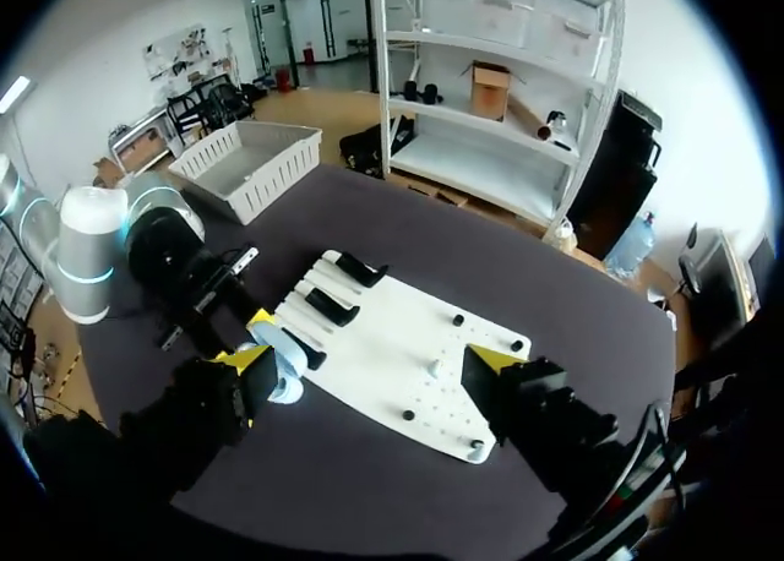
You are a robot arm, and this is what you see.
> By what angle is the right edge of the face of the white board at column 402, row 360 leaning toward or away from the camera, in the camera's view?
4° away from the camera.
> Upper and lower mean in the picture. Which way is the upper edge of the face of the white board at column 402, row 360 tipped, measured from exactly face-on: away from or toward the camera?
Away from the camera.
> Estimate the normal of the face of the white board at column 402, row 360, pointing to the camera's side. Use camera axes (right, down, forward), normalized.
(0.02, -0.54, -0.84)
